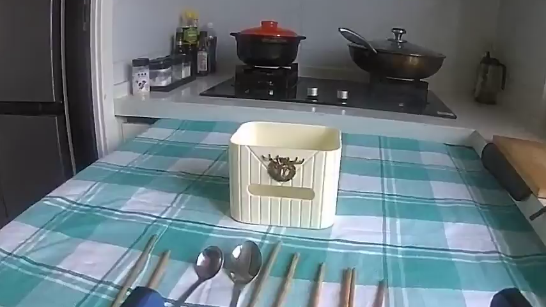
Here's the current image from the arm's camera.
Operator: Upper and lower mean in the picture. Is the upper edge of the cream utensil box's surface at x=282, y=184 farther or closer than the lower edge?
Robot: Closer.
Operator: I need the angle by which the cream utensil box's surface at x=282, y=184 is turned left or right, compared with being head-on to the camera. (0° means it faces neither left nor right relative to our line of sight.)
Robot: 8 degrees left.
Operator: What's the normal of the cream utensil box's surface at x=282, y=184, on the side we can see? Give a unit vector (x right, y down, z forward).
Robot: x=-0.15, y=0.34, z=-0.93
